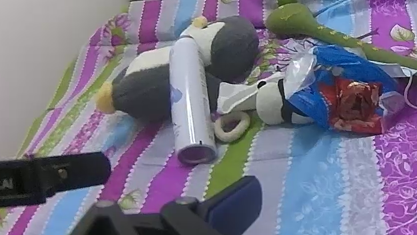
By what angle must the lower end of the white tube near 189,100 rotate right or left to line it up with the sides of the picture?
turn it 7° left
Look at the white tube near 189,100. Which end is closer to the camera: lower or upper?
lower
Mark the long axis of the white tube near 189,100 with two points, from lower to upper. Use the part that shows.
199,164 and 184,36
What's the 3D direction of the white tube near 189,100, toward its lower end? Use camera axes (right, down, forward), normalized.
[0.14, 0.82, -0.56]
